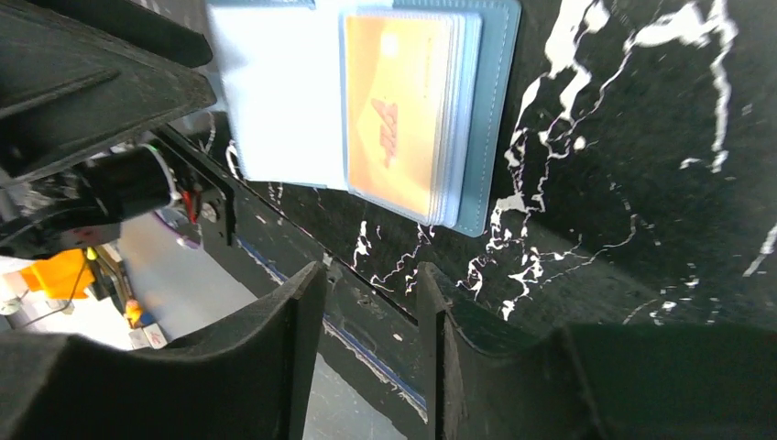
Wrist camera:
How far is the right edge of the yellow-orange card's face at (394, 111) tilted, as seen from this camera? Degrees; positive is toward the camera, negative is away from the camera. 38
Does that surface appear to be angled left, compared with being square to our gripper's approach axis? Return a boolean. true
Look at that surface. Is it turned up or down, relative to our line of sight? down
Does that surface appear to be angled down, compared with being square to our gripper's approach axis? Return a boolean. false
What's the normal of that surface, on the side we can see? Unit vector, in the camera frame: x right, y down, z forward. [-0.62, 0.36, -0.70]
